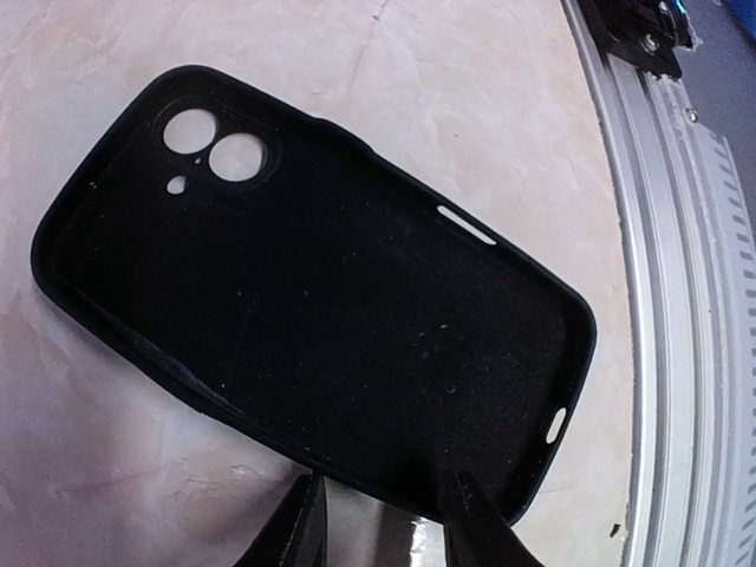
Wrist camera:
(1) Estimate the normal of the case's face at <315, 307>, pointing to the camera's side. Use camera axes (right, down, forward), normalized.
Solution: x=0.26, y=-0.21, z=-0.94
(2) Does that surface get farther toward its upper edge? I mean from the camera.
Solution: yes
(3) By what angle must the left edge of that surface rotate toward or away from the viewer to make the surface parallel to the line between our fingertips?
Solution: turn it 16° away from the viewer
